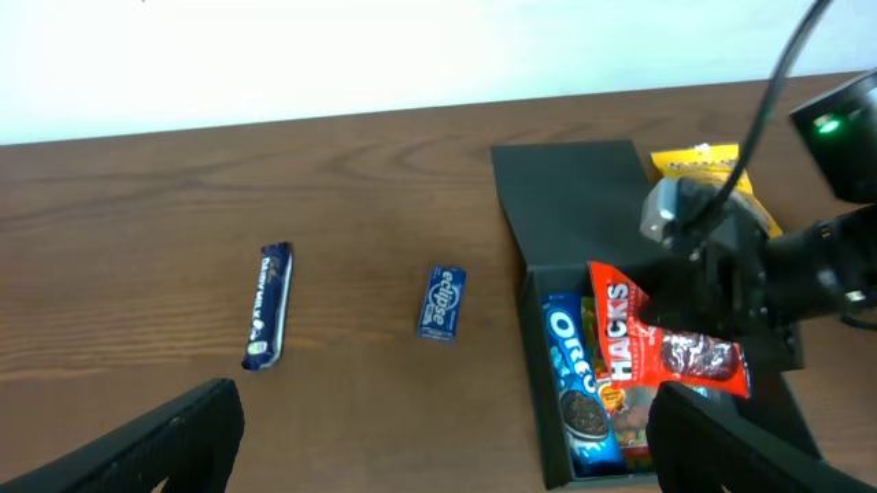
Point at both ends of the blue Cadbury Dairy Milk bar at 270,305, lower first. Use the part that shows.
262,371 and 279,241
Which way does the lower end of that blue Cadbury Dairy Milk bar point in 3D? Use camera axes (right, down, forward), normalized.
(0.08, 0.83, -0.55)
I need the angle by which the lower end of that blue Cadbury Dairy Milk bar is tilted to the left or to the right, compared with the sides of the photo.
Left by 8 deg
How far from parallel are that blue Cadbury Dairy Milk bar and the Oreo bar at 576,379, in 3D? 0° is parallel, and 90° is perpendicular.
7 deg
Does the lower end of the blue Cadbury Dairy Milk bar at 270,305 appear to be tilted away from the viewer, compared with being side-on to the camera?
No
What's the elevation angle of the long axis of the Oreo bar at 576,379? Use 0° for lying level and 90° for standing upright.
6 deg
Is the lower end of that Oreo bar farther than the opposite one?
No
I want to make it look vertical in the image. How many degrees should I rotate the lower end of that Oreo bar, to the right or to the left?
Turn it left by 12 deg
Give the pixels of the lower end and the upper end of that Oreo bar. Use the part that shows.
597,475 and 557,294
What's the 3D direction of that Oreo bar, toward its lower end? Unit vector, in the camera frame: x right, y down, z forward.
(0.02, 0.78, -0.63)
